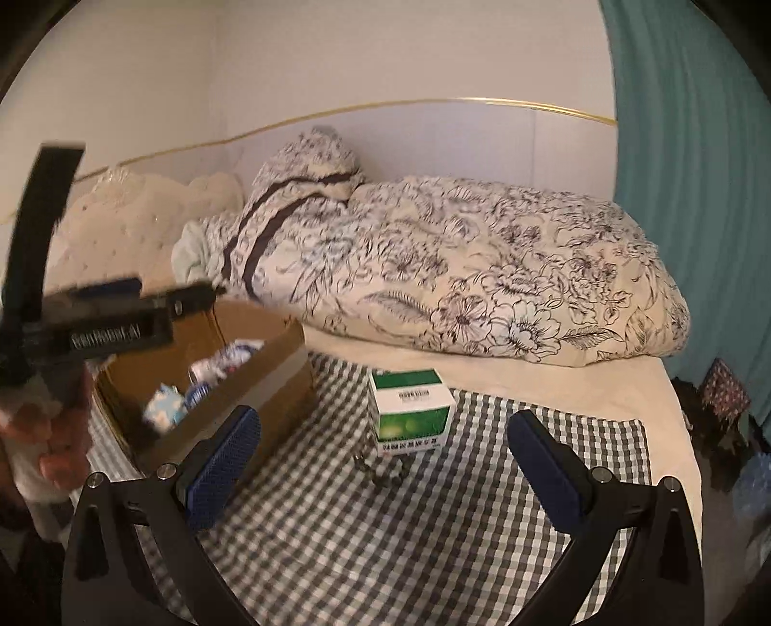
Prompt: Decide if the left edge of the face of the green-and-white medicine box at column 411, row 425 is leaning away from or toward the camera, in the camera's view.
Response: toward

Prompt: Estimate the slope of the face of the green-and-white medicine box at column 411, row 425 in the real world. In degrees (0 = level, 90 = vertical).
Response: 84 degrees

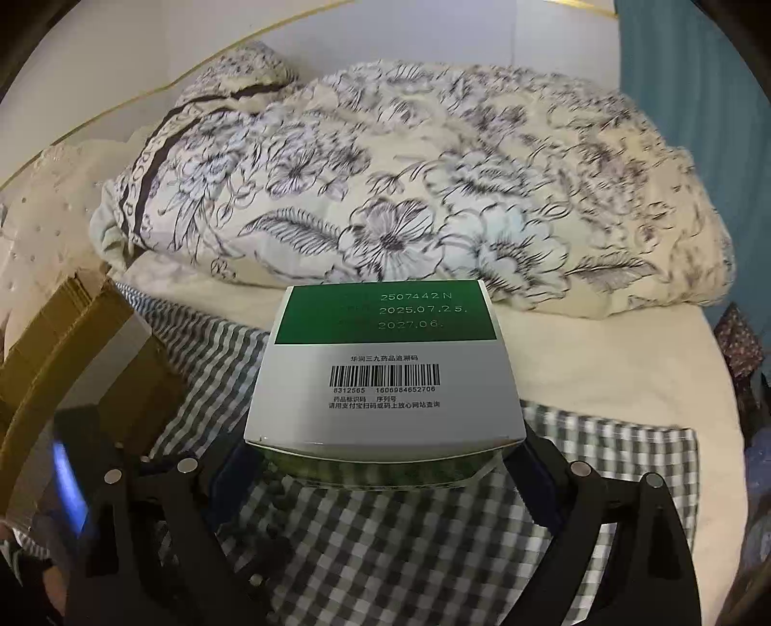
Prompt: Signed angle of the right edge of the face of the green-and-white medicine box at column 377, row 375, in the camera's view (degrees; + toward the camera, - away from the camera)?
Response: 4

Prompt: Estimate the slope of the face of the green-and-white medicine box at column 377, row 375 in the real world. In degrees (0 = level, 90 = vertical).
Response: 6 degrees

